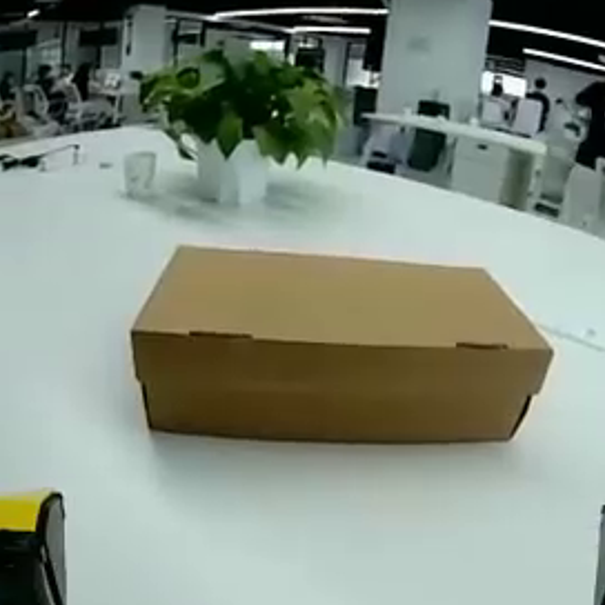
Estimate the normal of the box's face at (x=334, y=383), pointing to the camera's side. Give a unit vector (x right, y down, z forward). [0.02, 0.49, -0.87]
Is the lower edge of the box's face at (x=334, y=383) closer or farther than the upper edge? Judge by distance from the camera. Farther.
